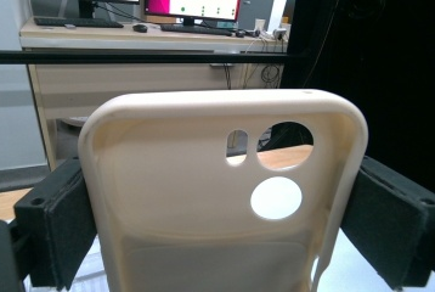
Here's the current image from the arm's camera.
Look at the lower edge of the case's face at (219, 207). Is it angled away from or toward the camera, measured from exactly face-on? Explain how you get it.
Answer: Normal (right, down, forward): x=0.14, y=0.38, z=-0.91
Result: Away
